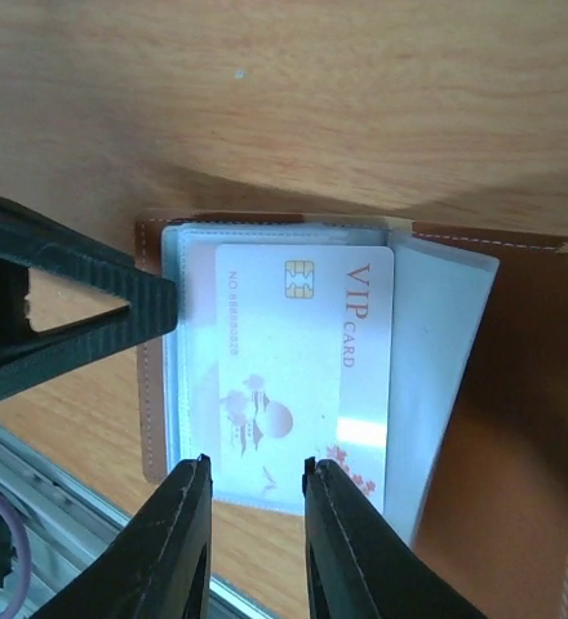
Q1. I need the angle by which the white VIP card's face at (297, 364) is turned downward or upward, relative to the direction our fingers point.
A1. 13° up

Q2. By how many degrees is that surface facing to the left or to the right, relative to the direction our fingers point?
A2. 20° left

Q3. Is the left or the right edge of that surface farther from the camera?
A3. left

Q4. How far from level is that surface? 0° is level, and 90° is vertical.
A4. 13°

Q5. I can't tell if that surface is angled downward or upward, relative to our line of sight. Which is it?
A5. down

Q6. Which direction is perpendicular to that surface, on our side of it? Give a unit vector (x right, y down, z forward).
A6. x=-0.29, y=0.22, z=-0.93

